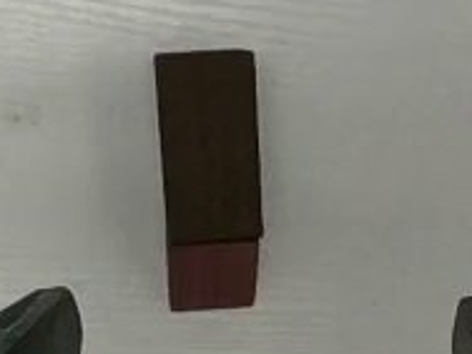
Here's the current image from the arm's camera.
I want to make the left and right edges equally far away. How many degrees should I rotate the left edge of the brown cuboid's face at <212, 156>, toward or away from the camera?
Turn it away from the camera by 4 degrees.
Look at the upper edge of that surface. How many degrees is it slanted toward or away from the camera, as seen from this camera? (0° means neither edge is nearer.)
Toward by 5 degrees.
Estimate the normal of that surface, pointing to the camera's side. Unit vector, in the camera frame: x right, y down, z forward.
[0.09, 0.11, -0.99]
